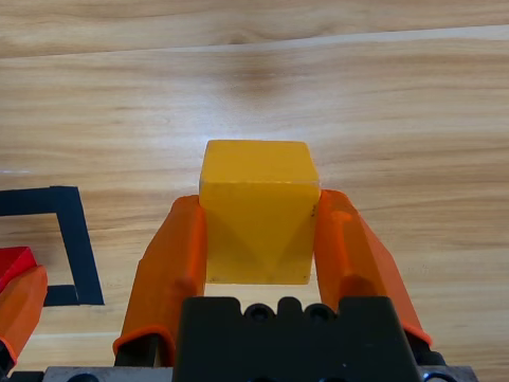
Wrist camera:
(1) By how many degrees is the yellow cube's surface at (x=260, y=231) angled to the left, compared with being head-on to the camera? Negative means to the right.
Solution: -2
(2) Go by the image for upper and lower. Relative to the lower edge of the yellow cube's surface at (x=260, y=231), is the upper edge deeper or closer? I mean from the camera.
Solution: closer
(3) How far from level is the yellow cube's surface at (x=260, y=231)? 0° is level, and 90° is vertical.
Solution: 3 degrees
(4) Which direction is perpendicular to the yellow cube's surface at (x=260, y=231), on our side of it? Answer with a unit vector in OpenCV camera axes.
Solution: [0.01, 0.46, -0.89]
